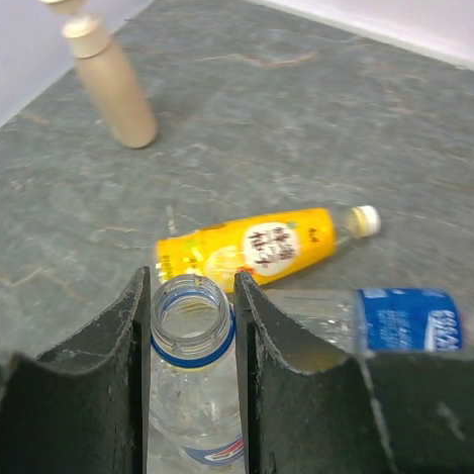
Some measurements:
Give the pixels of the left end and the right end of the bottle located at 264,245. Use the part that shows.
156,267 and 380,221
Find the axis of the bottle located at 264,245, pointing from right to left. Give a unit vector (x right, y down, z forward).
(-0.97, 0.19, -0.16)
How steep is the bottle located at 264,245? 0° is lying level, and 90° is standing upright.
10 deg
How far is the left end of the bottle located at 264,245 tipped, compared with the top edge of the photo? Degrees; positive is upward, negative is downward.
-11
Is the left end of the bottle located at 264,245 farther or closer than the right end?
closer
